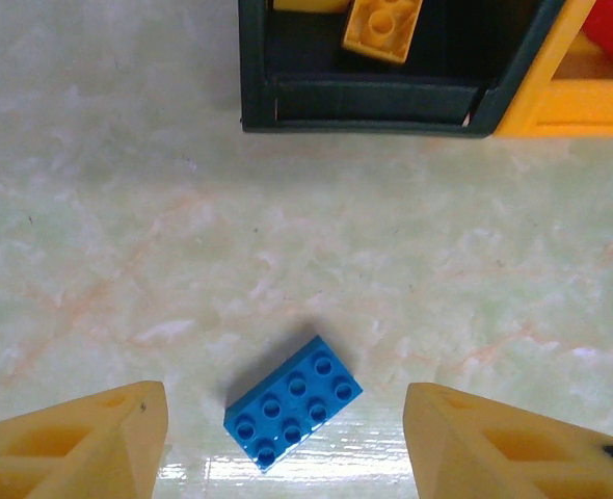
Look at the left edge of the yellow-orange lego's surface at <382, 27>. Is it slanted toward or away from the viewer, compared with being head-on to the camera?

toward the viewer

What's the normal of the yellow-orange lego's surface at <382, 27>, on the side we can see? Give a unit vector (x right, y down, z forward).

x=0.11, y=-0.05, z=-0.99

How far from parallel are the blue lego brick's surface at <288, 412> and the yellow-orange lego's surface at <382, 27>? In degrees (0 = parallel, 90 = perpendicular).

1°

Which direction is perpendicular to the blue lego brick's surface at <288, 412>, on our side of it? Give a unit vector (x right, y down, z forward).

x=0.12, y=-0.05, z=-0.99

